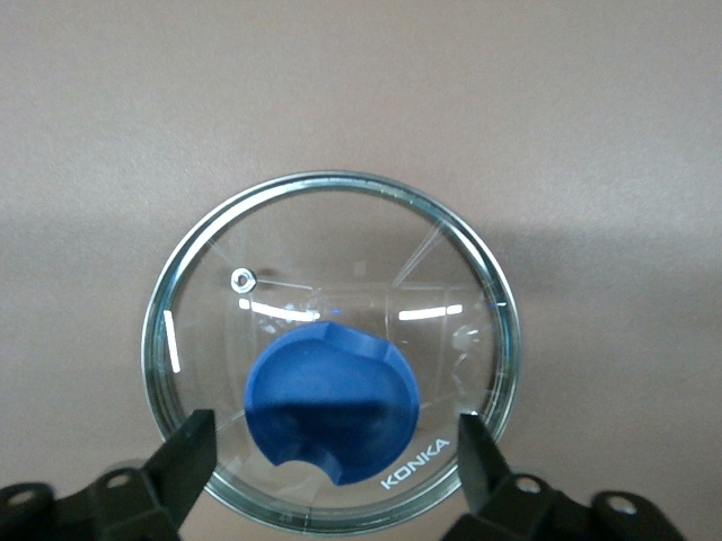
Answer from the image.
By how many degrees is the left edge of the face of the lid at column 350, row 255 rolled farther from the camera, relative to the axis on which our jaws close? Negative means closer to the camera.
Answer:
-3
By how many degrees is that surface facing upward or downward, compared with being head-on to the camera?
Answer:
downward by 5°
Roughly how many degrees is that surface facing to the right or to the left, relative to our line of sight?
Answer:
to the right by 1°
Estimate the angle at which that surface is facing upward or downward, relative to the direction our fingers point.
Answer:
downward by 2°
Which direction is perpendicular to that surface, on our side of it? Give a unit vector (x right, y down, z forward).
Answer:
[0.04, 0.12, -0.99]
